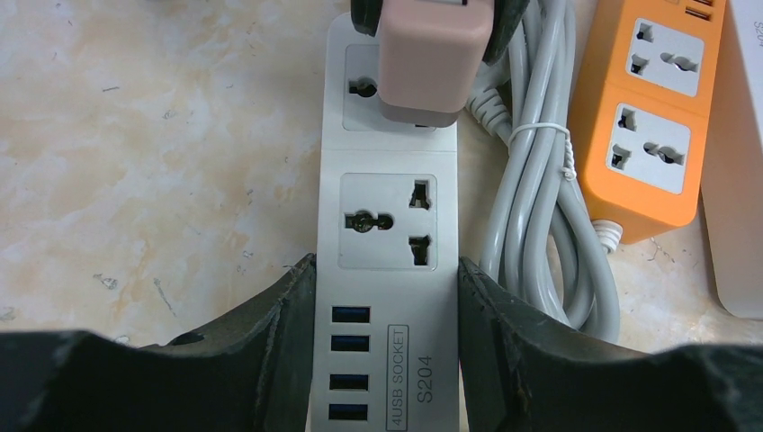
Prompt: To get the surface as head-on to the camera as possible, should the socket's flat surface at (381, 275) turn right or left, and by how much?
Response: 0 deg.

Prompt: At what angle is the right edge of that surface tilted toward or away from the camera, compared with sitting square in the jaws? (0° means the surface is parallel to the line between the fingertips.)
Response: Away by 1 deg.

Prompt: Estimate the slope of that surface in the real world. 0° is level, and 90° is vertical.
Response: 5 deg.

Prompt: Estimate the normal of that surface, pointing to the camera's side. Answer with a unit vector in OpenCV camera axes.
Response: (0.00, -0.20, -0.98)

